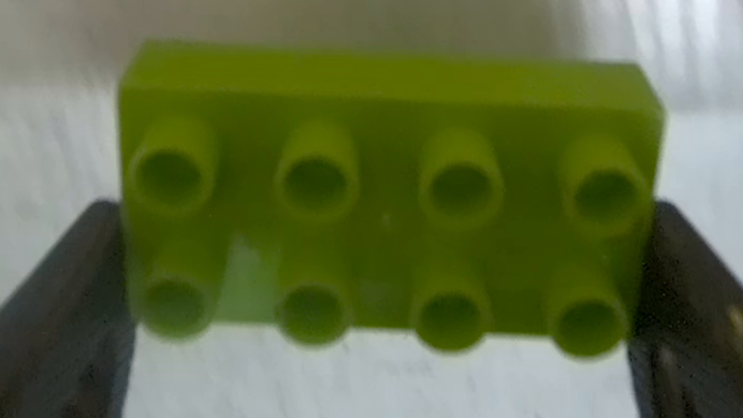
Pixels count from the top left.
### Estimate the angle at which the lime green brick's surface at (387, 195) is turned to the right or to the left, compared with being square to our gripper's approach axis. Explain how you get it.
Normal (right, down, forward): [0.00, 0.58, -0.82]
Fingers: [0.01, -0.80, 0.60]
Result: 1 degree to the right.

